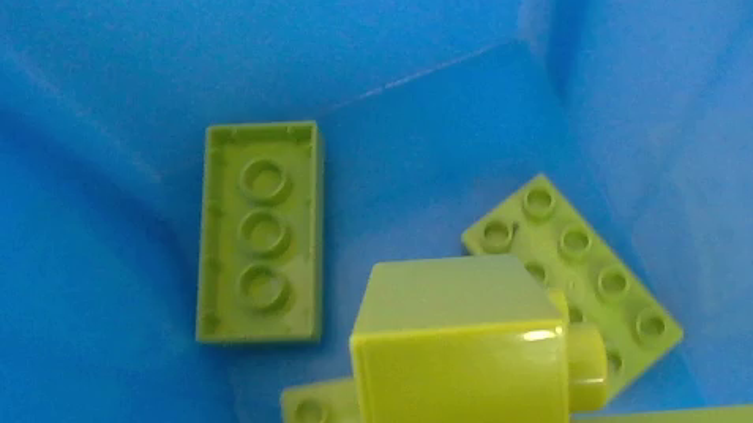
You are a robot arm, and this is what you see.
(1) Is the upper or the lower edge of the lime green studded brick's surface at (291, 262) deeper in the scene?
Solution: upper
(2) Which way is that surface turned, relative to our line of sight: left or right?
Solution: left
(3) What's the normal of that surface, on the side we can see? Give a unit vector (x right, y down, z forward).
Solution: x=-0.10, y=-0.36, z=-0.93
